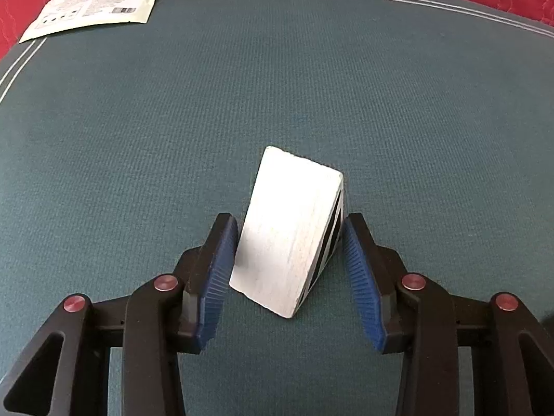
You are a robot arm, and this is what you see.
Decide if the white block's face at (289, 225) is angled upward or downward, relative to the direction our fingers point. up
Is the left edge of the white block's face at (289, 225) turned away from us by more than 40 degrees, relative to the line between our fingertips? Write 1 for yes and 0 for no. 0
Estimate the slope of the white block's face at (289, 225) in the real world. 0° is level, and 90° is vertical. 48 degrees
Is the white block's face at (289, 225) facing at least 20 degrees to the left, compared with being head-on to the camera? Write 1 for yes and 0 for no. 1
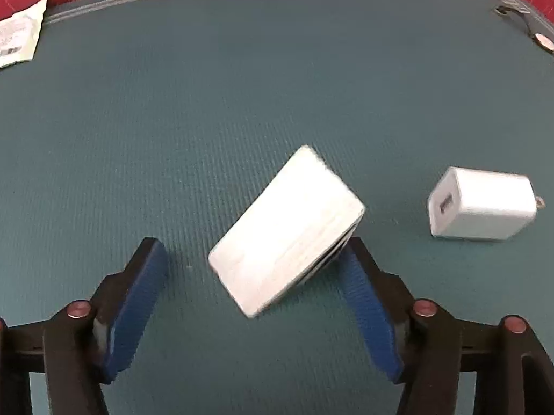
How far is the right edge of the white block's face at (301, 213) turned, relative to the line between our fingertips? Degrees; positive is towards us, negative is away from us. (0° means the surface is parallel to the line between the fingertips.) 34
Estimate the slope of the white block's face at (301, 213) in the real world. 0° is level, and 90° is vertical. 39 degrees
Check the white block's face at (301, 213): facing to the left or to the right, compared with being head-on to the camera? left
